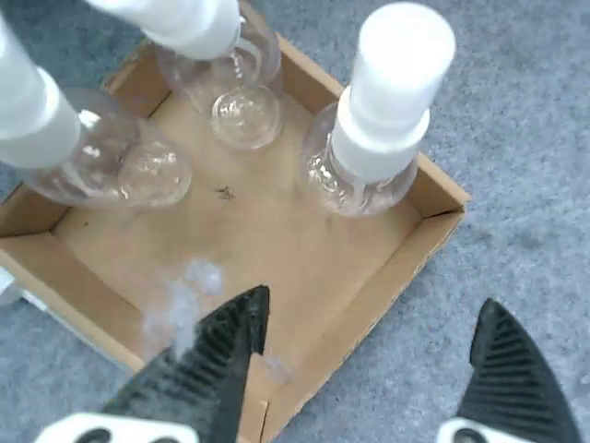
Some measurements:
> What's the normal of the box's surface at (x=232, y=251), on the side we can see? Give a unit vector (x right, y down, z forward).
[0.01, -0.01, -1.00]
